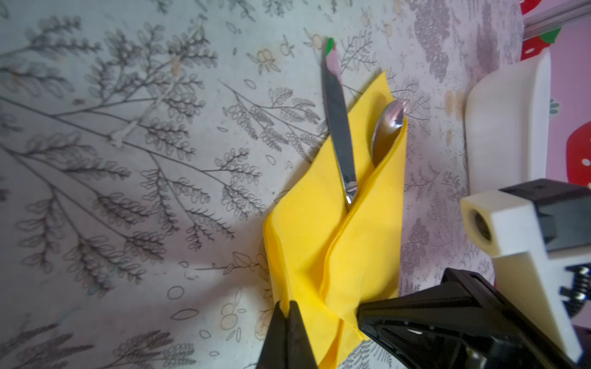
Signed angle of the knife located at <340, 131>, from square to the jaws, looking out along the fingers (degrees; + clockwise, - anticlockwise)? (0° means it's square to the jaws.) -13
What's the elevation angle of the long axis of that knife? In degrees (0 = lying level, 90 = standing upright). 3 deg
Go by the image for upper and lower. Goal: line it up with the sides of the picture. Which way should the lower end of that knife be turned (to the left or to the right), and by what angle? turn it 9 deg left
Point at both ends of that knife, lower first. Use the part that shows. <353, 209> and <325, 40>
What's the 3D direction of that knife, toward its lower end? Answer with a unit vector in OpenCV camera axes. (0.22, 0.97, 0.13)
